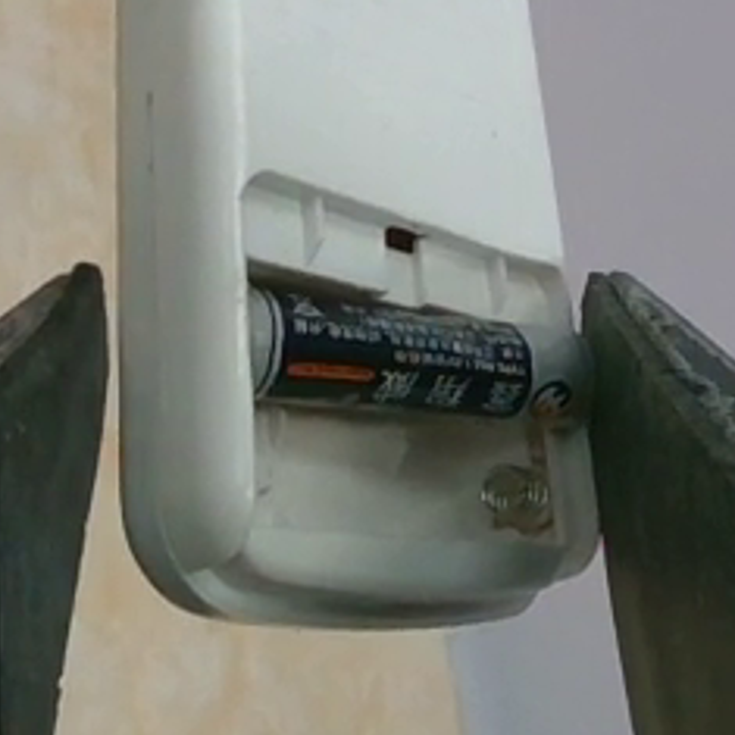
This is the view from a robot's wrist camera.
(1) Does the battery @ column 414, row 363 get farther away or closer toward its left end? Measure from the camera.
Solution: Closer
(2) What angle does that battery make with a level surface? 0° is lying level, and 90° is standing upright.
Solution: 14°
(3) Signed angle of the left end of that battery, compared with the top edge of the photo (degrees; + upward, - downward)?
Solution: 6
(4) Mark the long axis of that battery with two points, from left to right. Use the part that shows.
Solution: column 241, row 346 and column 588, row 379
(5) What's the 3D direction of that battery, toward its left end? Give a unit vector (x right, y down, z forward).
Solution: x=-0.75, y=-0.07, z=-0.66
